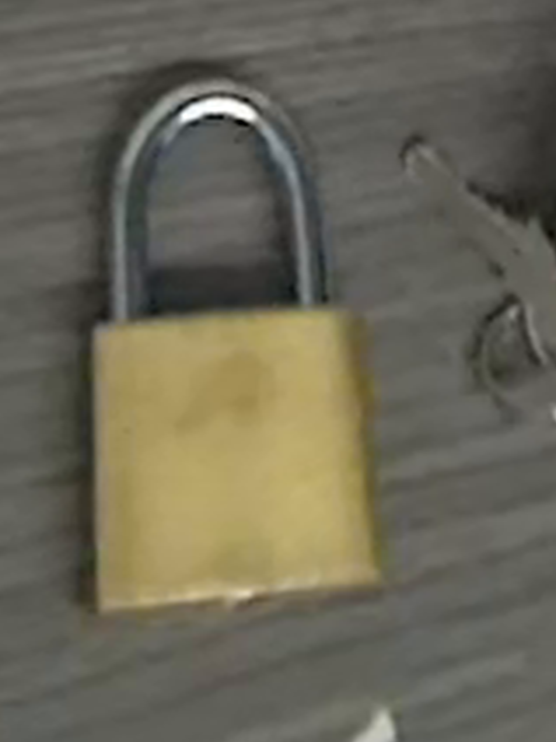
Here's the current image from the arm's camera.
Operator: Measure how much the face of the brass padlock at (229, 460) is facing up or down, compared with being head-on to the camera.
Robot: 6° up.
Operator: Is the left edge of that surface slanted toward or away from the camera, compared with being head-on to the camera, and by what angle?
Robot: 13° toward.
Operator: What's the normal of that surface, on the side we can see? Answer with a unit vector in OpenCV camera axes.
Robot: (0.24, -0.12, -0.96)
